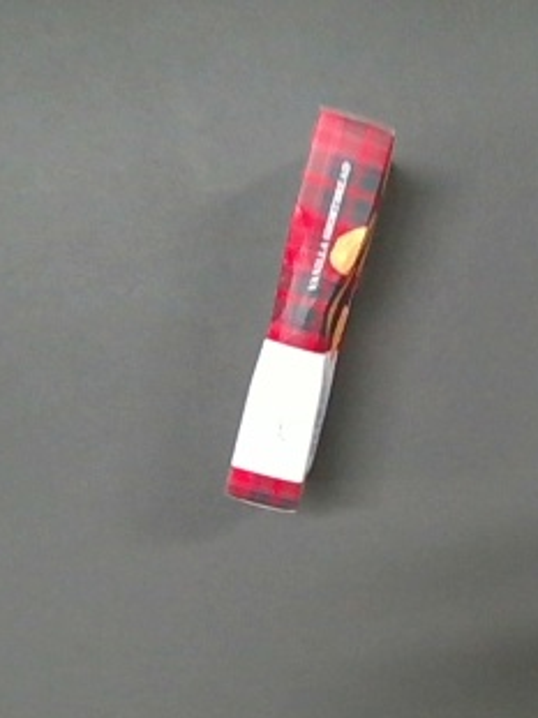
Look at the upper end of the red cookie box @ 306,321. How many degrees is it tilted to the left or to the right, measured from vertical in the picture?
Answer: 14° right.
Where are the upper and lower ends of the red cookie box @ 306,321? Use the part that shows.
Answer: 358,118 and 259,506
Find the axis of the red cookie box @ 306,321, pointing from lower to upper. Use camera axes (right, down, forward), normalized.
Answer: (0.26, -0.97, -0.03)
